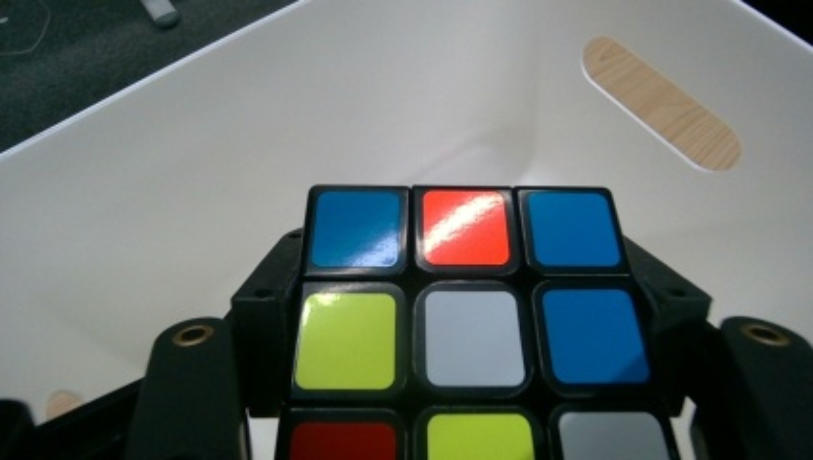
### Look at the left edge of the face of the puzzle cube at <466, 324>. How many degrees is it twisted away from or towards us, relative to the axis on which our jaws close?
0 degrees.

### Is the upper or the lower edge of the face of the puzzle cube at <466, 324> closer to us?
The lower edge.

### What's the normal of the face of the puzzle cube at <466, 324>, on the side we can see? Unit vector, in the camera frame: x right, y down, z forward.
[0.00, -0.47, -0.88]

